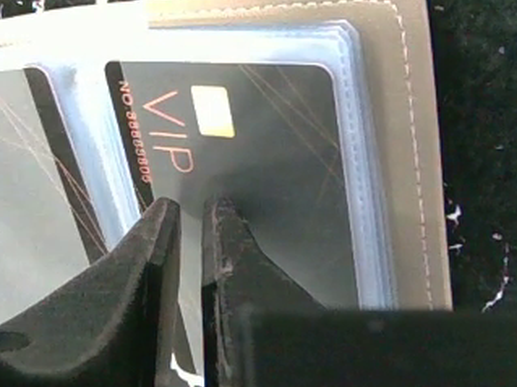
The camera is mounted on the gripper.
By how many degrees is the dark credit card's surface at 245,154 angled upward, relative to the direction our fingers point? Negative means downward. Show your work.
Normal (right, down, forward): x=-0.40, y=0.52, z=-0.75
Fingers: x=-0.04, y=-0.82, z=0.57
Result: 20
